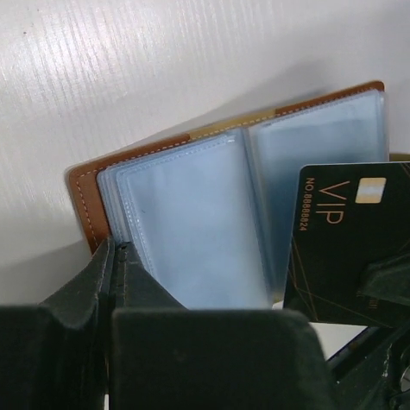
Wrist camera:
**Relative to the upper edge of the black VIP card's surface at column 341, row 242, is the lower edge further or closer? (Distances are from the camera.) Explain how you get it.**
Normal (right, down, forward): (-0.14, 0.37, -0.92)
Result: Further

